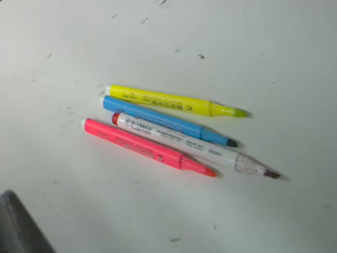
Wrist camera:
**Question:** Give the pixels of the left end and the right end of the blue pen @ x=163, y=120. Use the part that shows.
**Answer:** x=102, y=99 and x=238, y=145

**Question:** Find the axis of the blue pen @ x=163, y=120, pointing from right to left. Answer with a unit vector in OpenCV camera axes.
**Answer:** x=-0.93, y=-0.28, z=0.26

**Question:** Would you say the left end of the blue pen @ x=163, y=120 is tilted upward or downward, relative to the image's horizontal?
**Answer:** Upward

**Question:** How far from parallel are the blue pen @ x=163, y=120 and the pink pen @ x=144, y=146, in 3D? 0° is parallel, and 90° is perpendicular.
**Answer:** 1°

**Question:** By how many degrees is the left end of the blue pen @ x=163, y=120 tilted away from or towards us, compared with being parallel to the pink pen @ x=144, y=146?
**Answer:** 0°

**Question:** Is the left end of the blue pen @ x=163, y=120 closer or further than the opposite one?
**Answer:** Further

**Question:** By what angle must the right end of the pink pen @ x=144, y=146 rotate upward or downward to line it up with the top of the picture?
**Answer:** Turn it 22° upward

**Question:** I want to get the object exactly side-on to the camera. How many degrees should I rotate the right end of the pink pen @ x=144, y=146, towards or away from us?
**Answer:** Turn it 17° away from us

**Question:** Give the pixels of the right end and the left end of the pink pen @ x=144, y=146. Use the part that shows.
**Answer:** x=216, y=175 and x=84, y=122

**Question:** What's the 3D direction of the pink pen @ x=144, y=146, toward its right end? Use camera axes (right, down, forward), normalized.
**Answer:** x=0.93, y=0.27, z=-0.25

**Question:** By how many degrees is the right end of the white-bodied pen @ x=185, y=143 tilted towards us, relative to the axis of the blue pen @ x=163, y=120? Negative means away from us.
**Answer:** -3

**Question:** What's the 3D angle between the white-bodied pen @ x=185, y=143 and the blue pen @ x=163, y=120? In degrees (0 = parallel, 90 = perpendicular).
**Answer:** 3°

